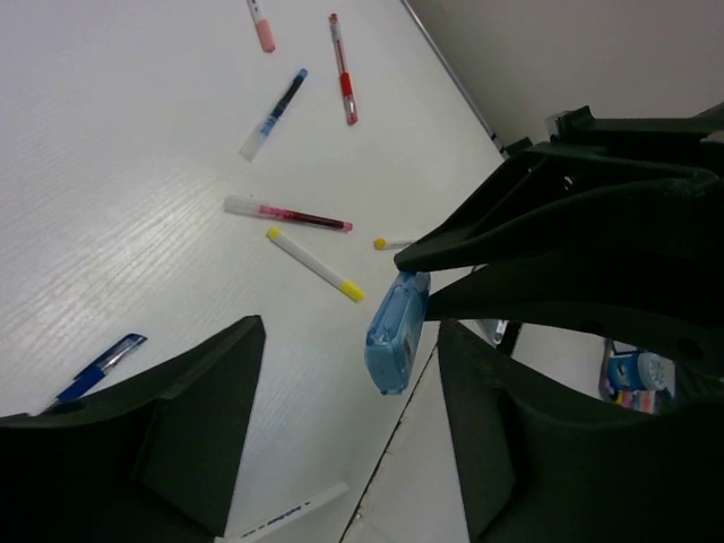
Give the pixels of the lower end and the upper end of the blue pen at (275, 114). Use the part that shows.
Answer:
(244, 157) and (306, 70)
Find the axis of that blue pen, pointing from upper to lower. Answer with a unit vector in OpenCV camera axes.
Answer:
[-0.35, 0.80, -0.48]
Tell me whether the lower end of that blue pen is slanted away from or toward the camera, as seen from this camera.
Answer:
toward the camera
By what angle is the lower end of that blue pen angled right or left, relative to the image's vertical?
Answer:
35 degrees left
